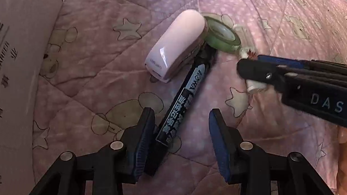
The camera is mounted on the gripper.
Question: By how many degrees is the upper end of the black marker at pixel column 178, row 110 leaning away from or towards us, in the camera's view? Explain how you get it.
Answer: Ends: upper column 210, row 45; lower column 144, row 172
Axis, lower to upper (right, down, forward): (0.45, -0.83, 0.33)
Result: Away by 19°.

